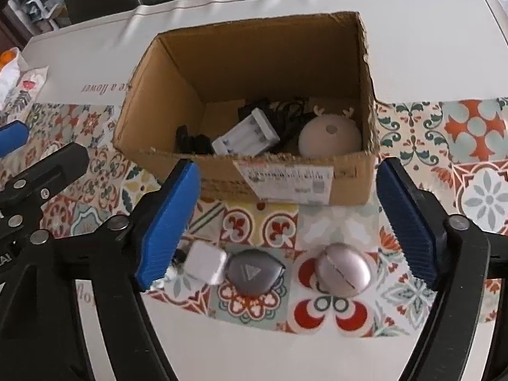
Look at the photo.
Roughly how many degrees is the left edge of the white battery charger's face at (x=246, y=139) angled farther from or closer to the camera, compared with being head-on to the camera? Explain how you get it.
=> Normal (right, down, forward): [-0.40, -0.12, -0.91]
Result: farther by 26 degrees
